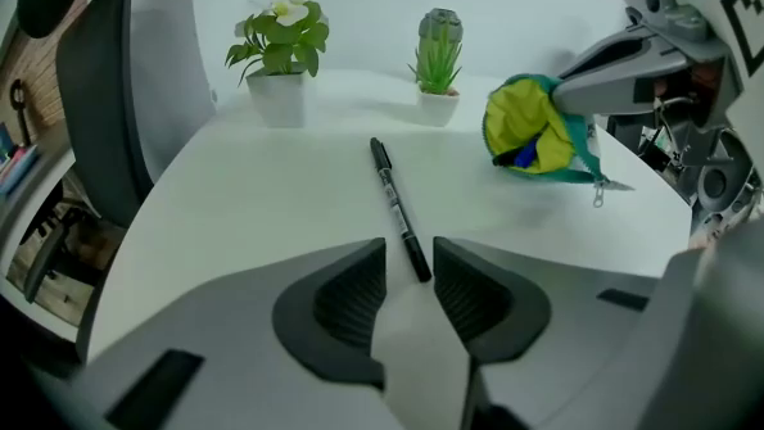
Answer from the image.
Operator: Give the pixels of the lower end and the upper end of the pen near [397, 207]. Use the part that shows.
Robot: [425, 281] and [373, 137]
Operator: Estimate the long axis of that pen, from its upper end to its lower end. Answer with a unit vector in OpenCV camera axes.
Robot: x=0.24, y=0.83, z=-0.50
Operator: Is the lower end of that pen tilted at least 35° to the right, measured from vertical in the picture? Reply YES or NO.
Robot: NO
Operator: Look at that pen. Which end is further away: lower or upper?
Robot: The upper end.
